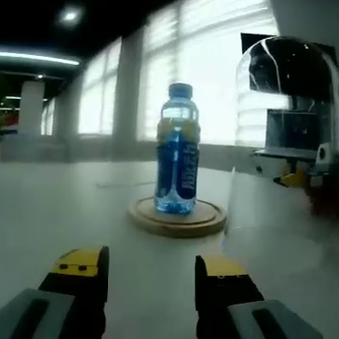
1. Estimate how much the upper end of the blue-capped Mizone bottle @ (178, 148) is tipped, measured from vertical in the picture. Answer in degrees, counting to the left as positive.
-3
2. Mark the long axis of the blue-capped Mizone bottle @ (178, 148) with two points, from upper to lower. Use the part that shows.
(180, 83) and (174, 213)
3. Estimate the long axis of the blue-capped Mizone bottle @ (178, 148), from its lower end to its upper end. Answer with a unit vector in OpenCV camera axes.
x=0.05, y=-1.00, z=-0.08
